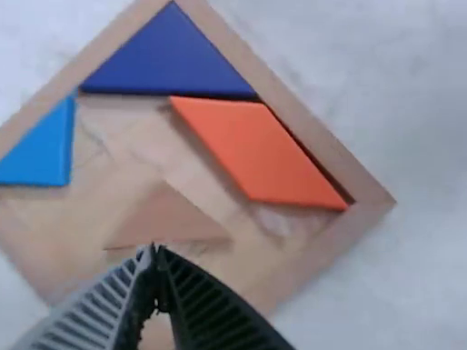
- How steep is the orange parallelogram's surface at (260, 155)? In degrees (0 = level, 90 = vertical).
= 1°
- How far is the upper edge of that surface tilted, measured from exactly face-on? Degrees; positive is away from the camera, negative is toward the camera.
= 6
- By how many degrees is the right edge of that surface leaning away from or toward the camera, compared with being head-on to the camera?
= away from the camera by 5°
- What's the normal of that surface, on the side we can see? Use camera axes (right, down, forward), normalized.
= x=0.02, y=-0.06, z=-1.00
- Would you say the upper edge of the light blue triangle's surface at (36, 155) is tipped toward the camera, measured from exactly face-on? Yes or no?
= no
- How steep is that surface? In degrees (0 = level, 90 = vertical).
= 2°
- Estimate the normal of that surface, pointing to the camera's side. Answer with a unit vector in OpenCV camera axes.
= x=0.01, y=-0.11, z=-0.99
